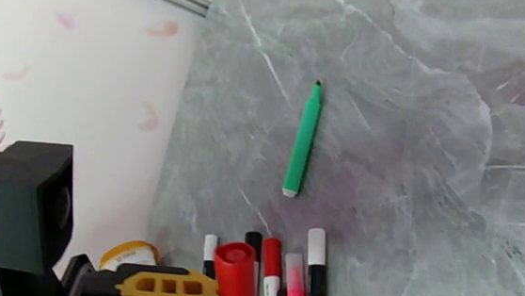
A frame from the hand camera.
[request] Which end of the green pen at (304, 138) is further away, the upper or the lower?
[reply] Upper
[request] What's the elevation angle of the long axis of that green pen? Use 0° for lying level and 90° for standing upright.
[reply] 0°
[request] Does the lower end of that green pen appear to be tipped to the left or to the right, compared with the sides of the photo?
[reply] Left
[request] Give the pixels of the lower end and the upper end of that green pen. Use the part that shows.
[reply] (289, 197) and (318, 81)
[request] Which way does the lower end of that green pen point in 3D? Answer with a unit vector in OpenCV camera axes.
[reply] x=-0.26, y=0.95, z=-0.18
